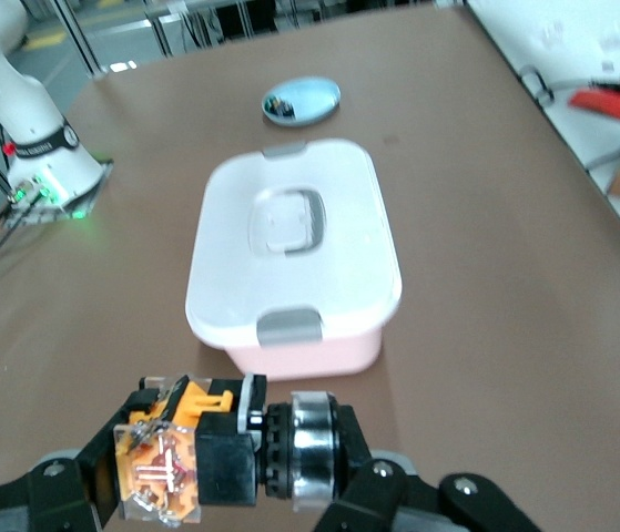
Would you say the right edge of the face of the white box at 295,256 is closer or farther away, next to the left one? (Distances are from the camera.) Closer
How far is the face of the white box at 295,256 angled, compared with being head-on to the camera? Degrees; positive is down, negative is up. -42
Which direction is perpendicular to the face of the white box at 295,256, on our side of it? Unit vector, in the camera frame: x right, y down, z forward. [-0.14, -0.65, -0.75]
